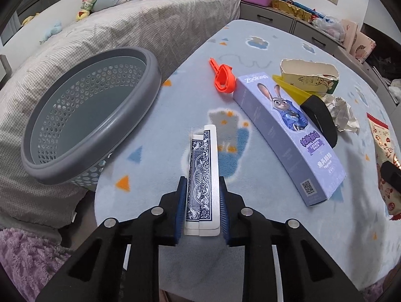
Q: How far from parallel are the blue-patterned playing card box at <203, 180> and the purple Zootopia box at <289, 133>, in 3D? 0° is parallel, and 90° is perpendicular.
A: 23°
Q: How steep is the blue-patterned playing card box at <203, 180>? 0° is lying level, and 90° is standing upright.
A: 1°
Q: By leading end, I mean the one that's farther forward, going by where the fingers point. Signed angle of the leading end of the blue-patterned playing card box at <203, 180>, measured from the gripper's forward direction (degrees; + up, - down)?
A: 44
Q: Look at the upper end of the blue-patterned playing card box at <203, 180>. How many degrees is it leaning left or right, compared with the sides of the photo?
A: 0°
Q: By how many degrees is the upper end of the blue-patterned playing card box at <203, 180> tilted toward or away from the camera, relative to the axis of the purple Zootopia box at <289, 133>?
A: 4° away from the camera
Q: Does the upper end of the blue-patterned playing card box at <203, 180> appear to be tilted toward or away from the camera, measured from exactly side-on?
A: away from the camera
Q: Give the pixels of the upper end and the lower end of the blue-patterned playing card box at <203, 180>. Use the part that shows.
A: <203, 124> and <203, 236>
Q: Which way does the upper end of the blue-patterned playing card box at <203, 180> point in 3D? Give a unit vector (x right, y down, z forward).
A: x=0.01, y=-0.88, z=0.48
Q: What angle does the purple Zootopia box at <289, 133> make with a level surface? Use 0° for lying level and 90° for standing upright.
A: 0°
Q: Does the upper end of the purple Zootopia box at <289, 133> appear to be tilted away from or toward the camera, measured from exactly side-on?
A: away from the camera
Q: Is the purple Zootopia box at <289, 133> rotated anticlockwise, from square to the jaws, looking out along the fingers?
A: yes
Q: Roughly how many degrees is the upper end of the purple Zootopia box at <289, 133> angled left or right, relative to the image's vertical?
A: 35° left
